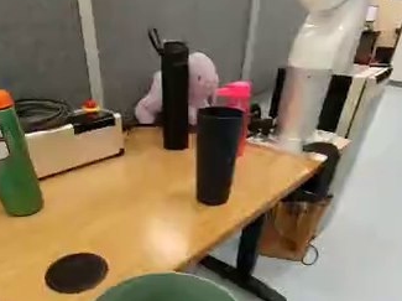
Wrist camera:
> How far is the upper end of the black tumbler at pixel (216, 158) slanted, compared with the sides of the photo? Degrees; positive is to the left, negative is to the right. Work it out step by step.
Ends: upper (222, 106); lower (211, 205)
Result: -7
